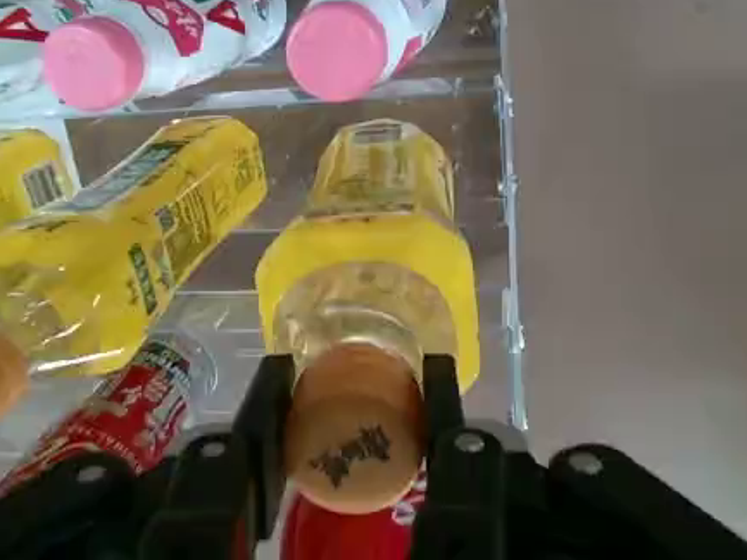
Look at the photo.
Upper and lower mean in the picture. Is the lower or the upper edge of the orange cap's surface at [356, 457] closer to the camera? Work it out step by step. Normal (right, down, forward): [0.02, 0.32, -0.95]
Result: Upper
